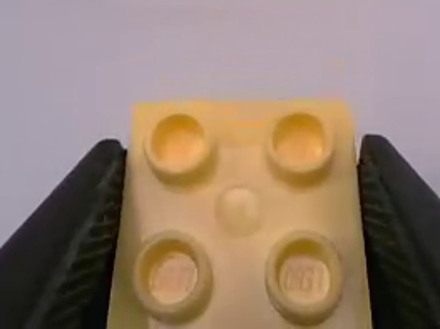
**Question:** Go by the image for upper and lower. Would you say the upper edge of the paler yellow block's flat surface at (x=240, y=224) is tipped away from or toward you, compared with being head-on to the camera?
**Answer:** Away

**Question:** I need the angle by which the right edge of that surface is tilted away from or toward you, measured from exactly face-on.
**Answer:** Toward by 2°

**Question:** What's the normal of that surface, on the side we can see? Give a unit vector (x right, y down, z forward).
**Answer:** [-0.07, -0.23, -0.97]

